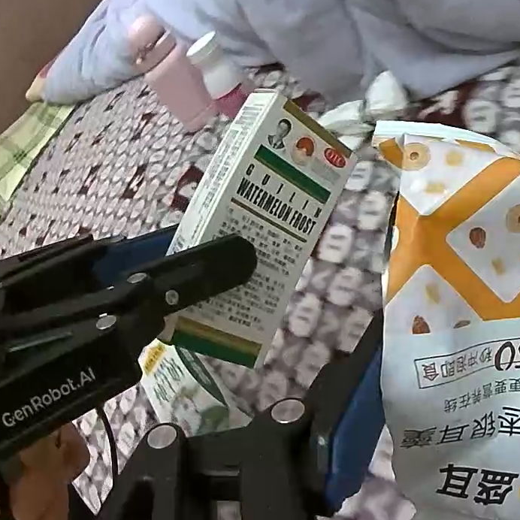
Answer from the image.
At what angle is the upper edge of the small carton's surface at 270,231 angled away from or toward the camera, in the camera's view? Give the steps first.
Normal (right, down, forward): x=0.46, y=0.26, z=-0.85
Result: 14 degrees toward.
